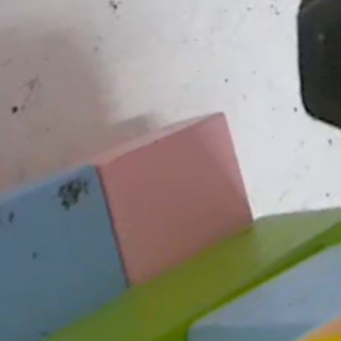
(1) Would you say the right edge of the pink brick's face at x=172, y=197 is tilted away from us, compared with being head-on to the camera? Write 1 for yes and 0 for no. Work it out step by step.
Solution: Normal (right, down, forward): x=0.60, y=-0.10, z=-0.79
Result: 1
